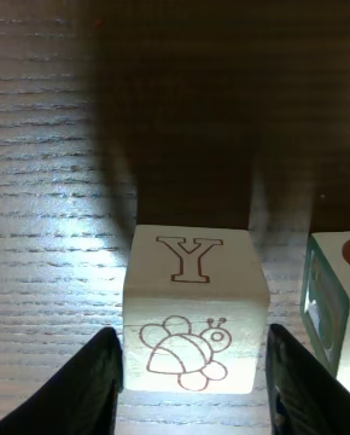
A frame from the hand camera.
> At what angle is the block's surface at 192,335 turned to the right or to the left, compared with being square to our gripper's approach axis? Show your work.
Normal (right, down, forward): x=-0.01, y=0.39, z=-0.92
Fingers: x=0.03, y=-0.42, z=0.91
Result: 2 degrees right
